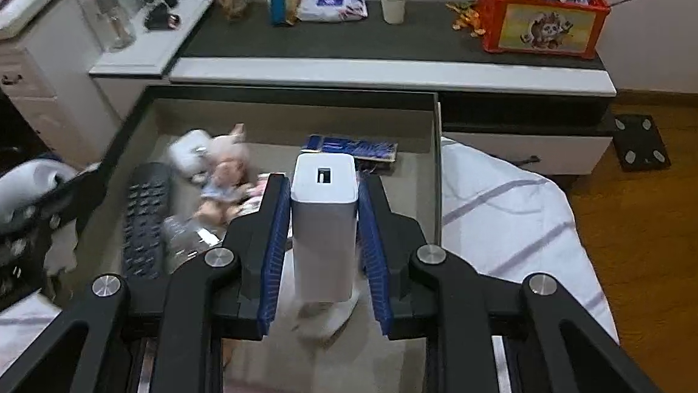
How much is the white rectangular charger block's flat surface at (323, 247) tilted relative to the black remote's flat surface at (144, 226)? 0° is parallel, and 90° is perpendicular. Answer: 67 degrees.
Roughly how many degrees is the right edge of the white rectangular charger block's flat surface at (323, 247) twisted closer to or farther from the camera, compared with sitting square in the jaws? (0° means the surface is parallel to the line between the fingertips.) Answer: Farther from the camera by 1 degree.
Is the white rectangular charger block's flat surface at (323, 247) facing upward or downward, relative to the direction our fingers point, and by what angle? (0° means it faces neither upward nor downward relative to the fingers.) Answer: Downward by 10 degrees.
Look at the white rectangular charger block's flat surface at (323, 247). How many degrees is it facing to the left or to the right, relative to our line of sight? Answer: To the right by 2 degrees.
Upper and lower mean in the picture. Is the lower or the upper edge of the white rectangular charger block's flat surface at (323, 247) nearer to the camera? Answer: The upper edge.
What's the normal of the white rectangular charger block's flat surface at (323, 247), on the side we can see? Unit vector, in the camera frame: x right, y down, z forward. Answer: [0.08, 0.64, -0.76]
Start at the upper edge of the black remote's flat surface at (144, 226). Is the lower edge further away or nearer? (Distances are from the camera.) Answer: Nearer.
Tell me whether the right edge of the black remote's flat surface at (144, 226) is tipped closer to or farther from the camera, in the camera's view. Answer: Closer to the camera.
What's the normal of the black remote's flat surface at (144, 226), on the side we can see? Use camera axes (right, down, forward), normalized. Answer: [-0.08, -0.44, -0.90]
